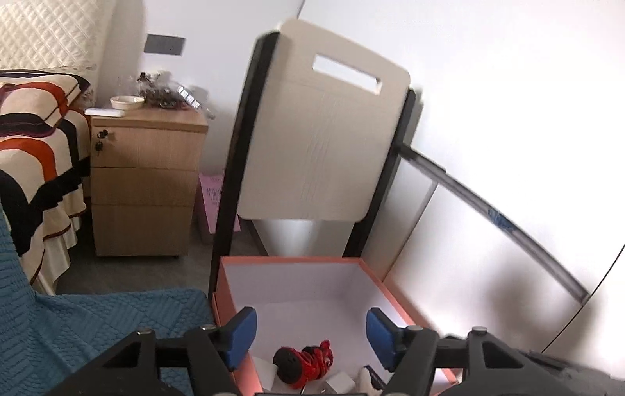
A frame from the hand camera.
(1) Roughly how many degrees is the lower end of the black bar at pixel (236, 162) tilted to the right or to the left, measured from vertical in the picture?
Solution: left by 12 degrees
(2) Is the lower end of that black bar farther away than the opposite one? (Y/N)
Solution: Y
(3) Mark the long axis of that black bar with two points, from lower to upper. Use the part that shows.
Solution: (214, 298) and (272, 30)
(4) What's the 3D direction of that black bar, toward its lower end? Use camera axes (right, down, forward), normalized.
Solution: [-0.28, 0.90, 0.33]
